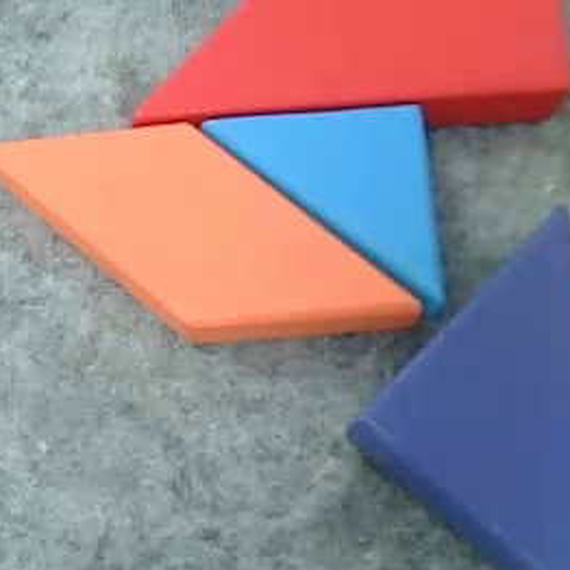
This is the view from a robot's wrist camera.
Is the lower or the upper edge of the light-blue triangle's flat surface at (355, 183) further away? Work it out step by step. Normal (right, down, forward): [0.11, -0.42, -0.90]
Result: upper
